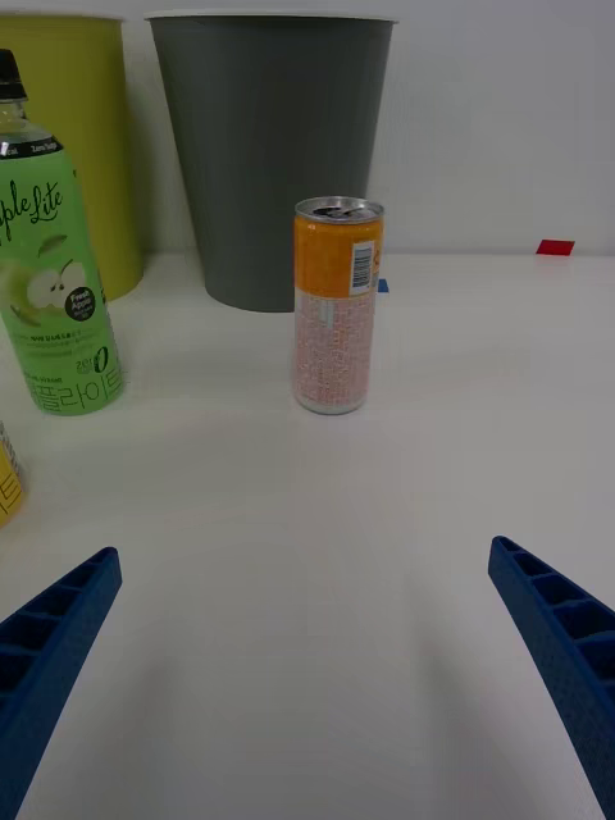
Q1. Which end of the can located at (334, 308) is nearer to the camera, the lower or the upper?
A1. the upper end

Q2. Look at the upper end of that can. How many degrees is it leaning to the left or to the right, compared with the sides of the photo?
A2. to the right by 2 deg

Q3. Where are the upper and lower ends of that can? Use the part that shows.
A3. (339, 196) and (330, 413)

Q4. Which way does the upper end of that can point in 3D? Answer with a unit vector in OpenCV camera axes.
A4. (0.00, -0.80, -0.60)

